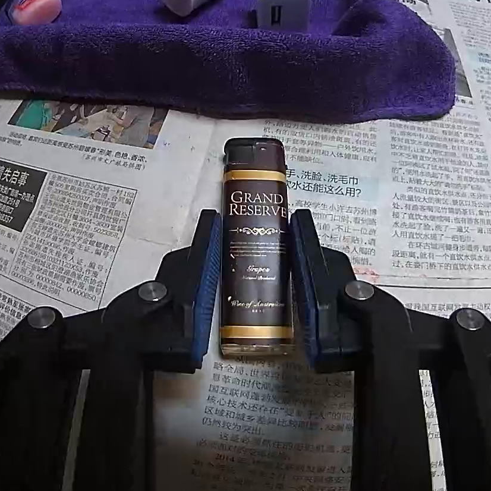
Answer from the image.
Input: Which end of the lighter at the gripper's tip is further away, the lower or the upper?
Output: the upper end
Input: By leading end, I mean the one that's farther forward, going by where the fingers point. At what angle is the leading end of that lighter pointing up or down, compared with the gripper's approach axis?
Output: 41 degrees up
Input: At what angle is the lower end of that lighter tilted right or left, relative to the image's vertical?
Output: 1 degree right
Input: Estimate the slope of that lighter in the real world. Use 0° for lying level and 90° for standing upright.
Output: 3 degrees
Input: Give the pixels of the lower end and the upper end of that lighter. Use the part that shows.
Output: (x=257, y=358) and (x=253, y=137)
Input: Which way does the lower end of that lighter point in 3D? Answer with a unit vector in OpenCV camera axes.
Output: x=0.01, y=0.96, z=-0.28
